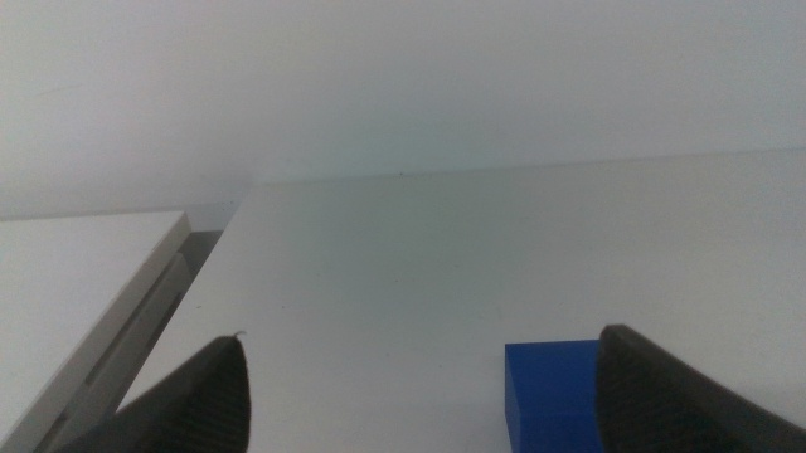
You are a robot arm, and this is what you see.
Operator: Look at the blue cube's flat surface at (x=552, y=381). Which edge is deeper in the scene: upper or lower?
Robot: the upper edge
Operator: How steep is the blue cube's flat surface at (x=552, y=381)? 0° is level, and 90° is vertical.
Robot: 1 degree
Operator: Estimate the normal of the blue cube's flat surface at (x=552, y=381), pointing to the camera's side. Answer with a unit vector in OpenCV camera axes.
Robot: [-0.10, -0.87, -0.49]
